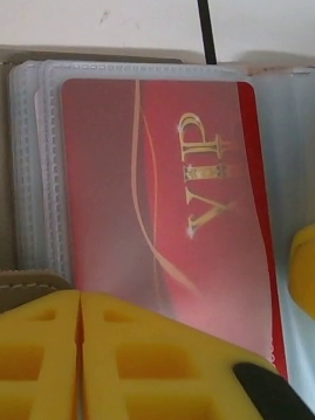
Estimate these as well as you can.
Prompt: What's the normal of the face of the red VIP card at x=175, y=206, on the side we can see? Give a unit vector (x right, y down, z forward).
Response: [0.54, -0.02, -0.84]

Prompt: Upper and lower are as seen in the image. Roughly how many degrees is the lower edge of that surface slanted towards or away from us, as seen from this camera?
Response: 2° towards us.

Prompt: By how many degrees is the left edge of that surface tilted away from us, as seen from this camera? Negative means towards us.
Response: -35

